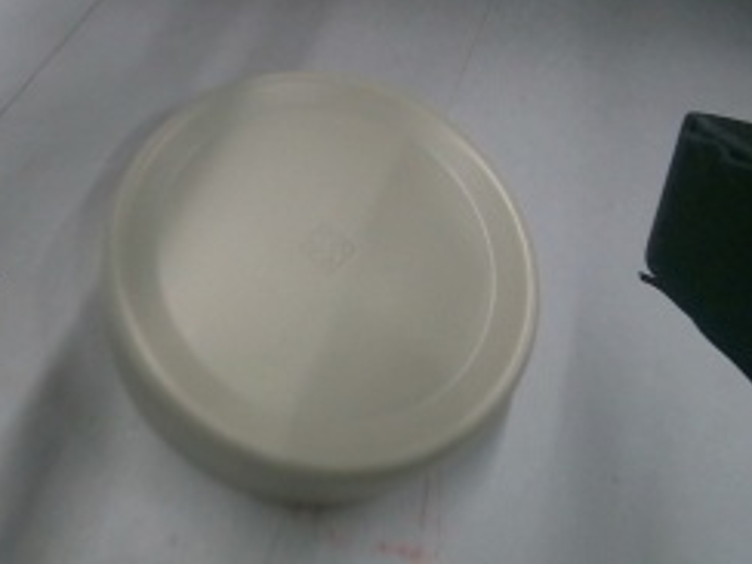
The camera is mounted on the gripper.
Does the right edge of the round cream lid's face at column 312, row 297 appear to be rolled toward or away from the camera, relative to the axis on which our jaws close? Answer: away
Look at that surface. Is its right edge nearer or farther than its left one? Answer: farther
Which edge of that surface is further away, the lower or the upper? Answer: upper
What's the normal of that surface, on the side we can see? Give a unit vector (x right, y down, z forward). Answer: (0.28, -0.38, -0.88)
